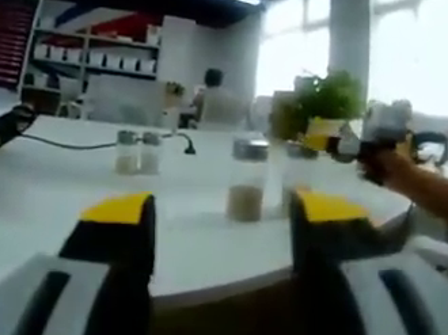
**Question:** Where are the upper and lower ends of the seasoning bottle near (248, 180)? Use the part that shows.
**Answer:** (253, 139) and (243, 221)

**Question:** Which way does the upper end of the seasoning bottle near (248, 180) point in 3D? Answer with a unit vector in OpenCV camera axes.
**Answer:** x=0.10, y=-0.96, z=-0.25

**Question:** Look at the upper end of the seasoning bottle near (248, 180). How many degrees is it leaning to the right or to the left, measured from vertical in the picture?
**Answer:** 7° right

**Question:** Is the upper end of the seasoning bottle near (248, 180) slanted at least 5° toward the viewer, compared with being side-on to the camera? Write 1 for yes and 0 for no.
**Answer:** 1

